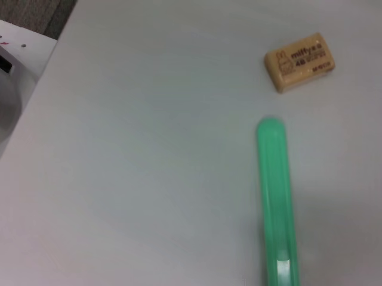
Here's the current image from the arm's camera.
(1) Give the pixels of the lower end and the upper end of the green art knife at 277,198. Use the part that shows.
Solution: 284,285 and 270,117
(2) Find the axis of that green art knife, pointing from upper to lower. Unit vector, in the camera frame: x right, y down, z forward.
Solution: (0.01, 0.96, -0.26)
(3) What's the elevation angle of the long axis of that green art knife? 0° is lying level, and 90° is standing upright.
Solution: 4°
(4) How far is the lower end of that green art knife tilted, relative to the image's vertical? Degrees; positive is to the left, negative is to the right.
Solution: -5
